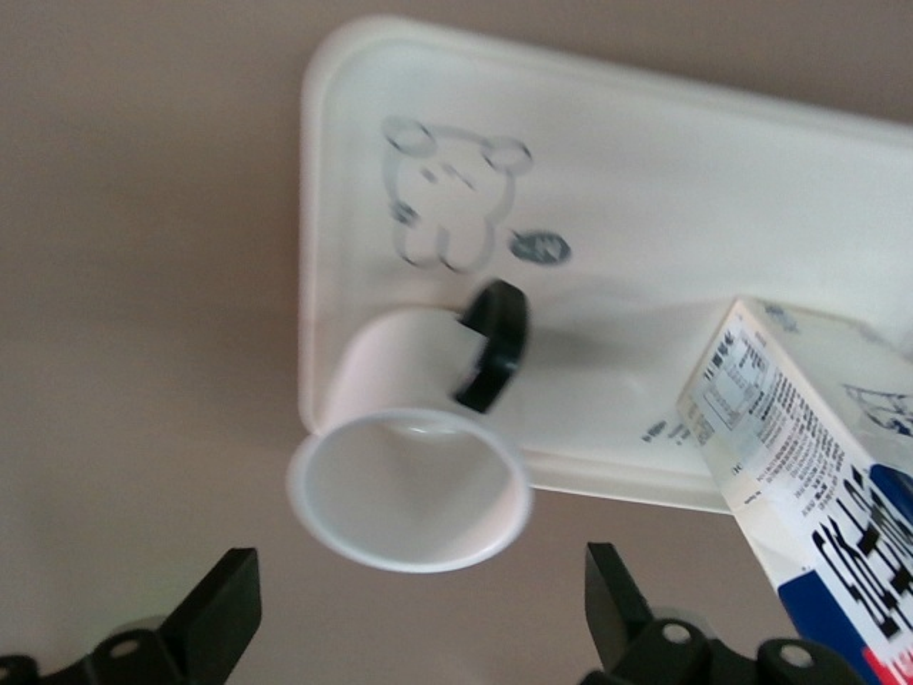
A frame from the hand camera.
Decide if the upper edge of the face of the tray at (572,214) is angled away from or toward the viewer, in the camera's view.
Toward the viewer
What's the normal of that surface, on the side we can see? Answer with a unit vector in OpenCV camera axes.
(-0.04, 0.54, -0.84)
